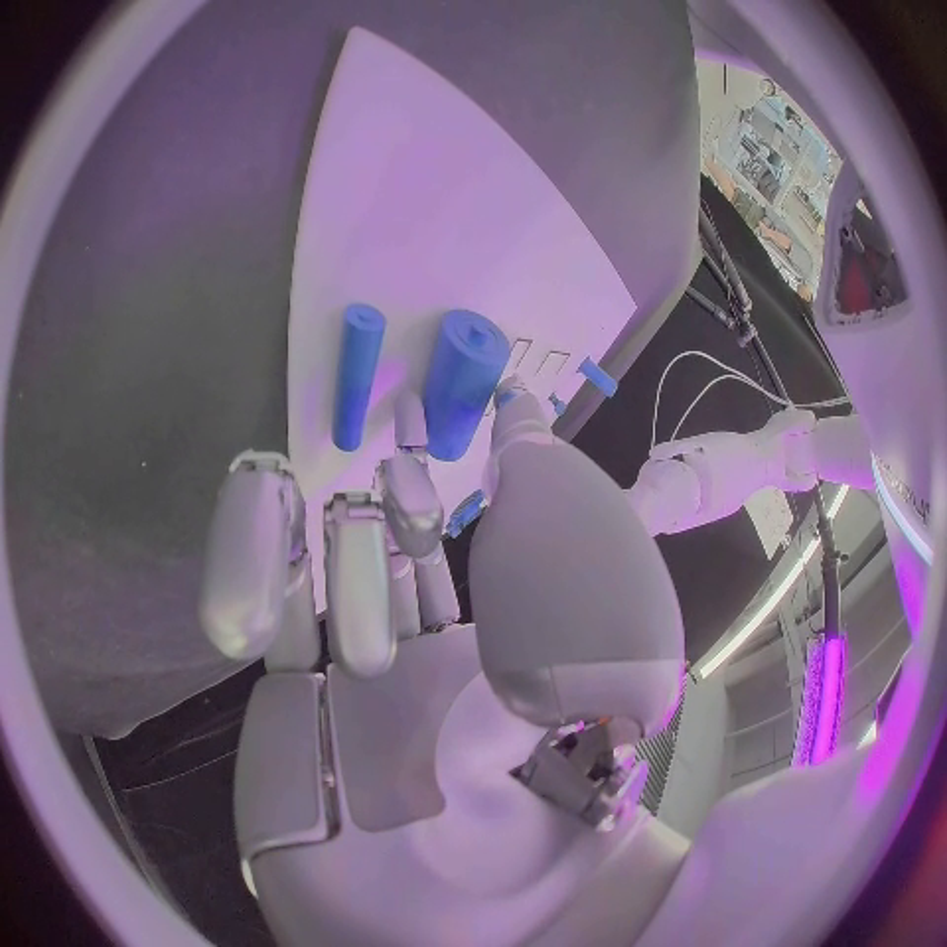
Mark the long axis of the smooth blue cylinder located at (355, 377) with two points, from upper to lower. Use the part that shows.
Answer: (368, 305) and (345, 449)
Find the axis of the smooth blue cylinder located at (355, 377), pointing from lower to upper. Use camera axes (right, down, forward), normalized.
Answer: (0.44, -0.60, -0.67)
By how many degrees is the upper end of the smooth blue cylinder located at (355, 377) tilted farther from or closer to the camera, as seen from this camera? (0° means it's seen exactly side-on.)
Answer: 39 degrees closer to the camera.
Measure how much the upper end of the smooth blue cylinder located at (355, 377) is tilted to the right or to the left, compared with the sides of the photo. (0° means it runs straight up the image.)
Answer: 9 degrees to the right.
